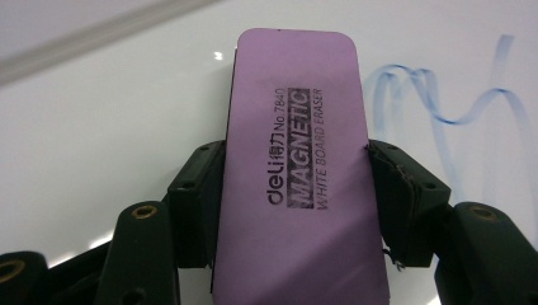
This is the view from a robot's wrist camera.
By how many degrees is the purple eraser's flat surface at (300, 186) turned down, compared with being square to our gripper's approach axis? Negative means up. -38
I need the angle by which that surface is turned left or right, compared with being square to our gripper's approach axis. right by 4 degrees
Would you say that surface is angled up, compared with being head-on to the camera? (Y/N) Y
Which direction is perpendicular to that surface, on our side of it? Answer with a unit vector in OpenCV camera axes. [0.05, -0.34, -0.94]
